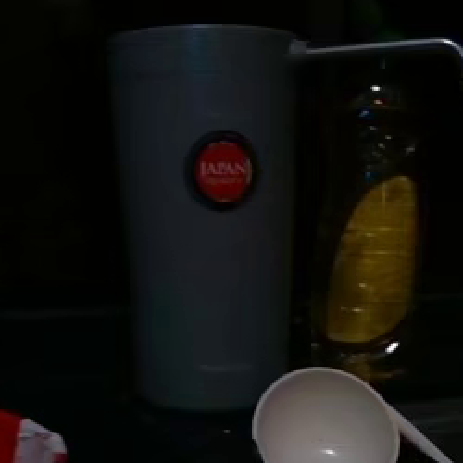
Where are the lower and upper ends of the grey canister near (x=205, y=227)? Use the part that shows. (x=218, y=409) and (x=190, y=25)
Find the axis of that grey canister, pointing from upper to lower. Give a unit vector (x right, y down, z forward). (0.06, 0.99, 0.13)
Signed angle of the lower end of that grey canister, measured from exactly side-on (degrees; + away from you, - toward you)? 8
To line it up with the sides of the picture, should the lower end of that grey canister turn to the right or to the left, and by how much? turn it 4° to the left
